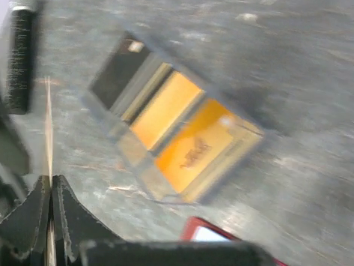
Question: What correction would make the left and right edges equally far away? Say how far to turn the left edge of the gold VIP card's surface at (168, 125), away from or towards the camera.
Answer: turn it towards the camera by 33°

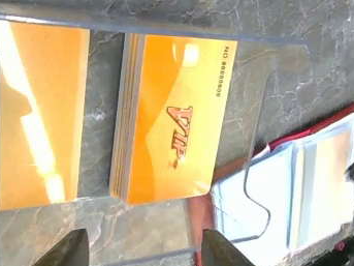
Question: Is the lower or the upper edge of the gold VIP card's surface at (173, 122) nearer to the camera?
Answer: upper

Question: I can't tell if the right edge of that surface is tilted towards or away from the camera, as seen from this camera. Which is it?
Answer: away

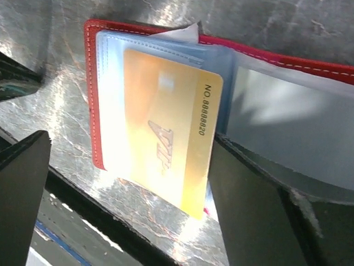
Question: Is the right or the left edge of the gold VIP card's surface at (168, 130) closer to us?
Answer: right

